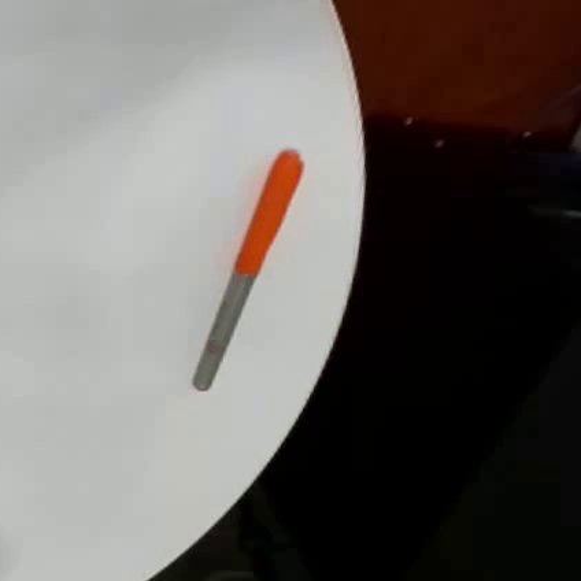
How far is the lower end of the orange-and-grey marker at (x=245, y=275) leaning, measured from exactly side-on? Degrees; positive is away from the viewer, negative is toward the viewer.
26
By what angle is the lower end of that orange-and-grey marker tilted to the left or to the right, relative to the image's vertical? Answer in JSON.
{"direction": "left", "degrees": 22}
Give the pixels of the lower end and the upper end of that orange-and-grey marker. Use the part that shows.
(x=198, y=389) and (x=295, y=150)
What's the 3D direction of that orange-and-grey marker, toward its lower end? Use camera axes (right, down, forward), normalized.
x=-0.31, y=0.85, z=0.43
